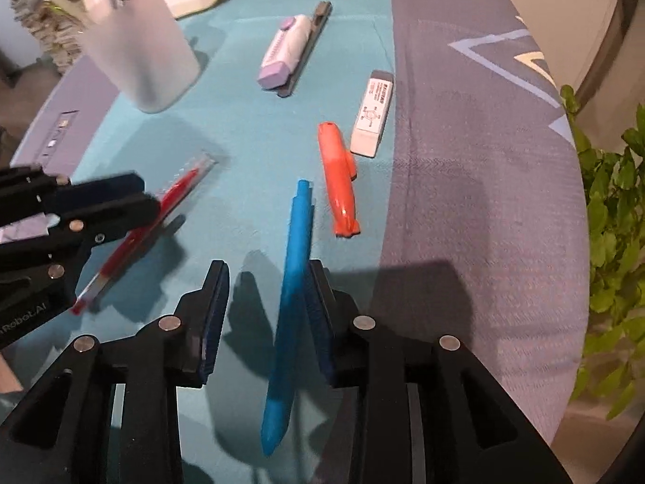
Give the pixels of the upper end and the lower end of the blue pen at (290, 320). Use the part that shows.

(304, 179) and (269, 456)

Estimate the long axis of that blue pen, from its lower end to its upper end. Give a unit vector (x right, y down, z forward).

(0.07, -0.96, 0.26)

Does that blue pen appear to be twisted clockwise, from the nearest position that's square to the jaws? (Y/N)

Y

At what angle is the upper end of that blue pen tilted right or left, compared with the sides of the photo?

Right by 7°.

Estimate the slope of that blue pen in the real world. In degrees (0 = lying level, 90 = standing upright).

0°.

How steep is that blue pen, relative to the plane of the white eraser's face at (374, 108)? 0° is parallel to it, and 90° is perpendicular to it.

1°.

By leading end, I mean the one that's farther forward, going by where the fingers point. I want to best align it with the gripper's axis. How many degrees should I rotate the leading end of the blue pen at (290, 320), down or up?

Turn it down by 51°.

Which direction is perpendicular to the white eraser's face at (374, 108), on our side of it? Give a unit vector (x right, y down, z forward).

(-0.09, -0.26, -0.96)

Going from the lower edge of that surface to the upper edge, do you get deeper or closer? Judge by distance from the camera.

Deeper.

